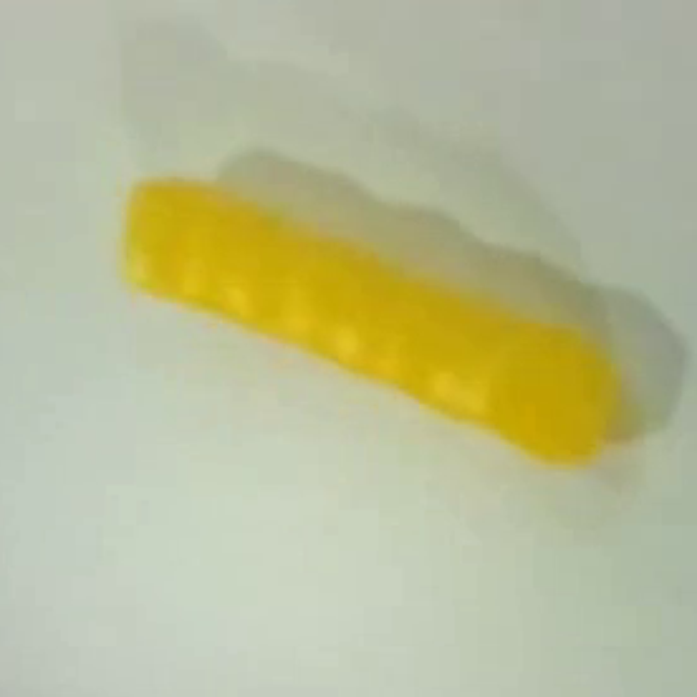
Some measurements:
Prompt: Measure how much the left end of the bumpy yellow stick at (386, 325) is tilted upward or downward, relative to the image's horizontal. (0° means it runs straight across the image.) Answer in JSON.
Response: {"direction": "up", "degrees": 23}

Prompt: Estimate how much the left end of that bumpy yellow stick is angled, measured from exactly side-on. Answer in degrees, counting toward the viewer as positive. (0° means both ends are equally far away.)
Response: -25

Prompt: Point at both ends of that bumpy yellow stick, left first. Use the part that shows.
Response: (127, 213) and (616, 425)

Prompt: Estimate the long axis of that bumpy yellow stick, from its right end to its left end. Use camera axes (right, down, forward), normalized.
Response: x=-0.84, y=-0.34, z=0.42

